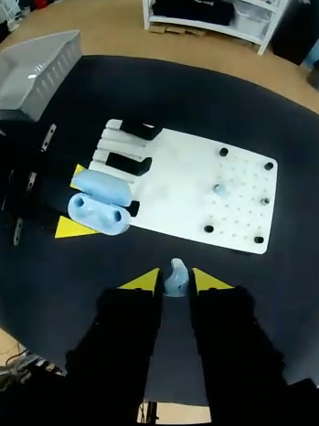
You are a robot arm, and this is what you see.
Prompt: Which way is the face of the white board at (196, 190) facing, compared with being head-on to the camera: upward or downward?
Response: up

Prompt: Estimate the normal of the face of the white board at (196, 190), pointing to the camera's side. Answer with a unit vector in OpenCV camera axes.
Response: (-0.04, -0.12, -0.99)

